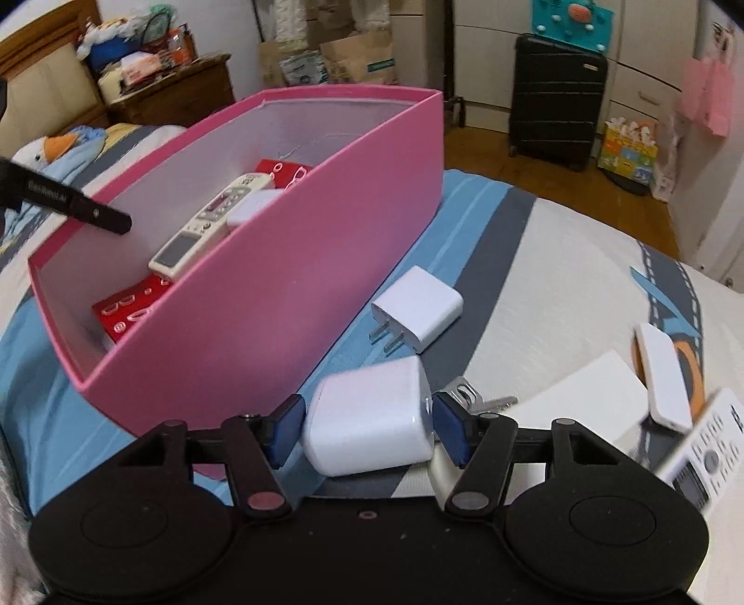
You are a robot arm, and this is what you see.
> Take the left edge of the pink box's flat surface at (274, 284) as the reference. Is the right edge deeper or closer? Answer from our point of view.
deeper
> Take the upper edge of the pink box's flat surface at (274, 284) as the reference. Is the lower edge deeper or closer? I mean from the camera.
deeper
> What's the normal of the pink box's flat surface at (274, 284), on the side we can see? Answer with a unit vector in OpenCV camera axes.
(0.83, 0.35, -0.44)
